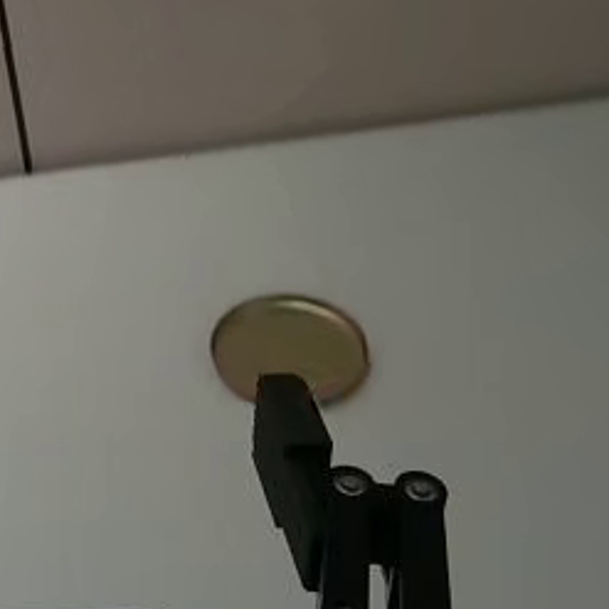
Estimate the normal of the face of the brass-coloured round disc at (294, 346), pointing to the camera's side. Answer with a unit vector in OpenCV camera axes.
[0.02, -0.71, -0.70]
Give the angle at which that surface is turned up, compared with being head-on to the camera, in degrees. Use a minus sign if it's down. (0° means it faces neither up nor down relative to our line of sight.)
43
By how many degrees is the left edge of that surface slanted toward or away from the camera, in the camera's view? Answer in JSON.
{"direction": "toward", "degrees": 2}
